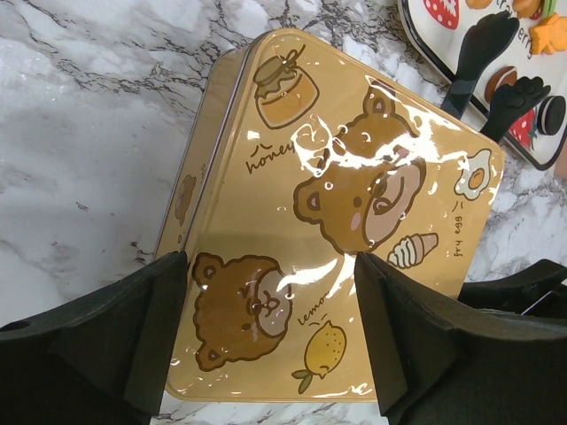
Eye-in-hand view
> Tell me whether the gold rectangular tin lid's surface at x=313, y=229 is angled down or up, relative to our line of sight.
down
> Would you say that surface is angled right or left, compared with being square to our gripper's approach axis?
right
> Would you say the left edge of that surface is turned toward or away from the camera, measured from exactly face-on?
toward
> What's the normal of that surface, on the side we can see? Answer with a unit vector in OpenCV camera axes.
x=0.45, y=0.23, z=-0.86
